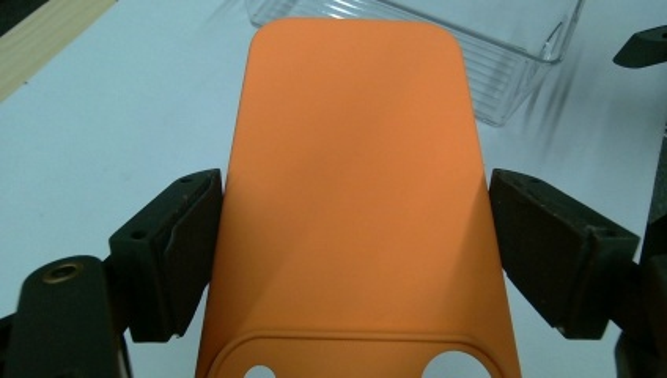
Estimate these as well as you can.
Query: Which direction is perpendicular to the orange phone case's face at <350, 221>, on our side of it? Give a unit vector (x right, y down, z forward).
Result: x=0.03, y=-0.40, z=-0.92
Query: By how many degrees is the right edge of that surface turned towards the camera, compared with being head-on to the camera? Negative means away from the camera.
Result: -4
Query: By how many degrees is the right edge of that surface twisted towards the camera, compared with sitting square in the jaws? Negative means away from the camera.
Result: -2
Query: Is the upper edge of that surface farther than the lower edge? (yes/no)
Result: yes
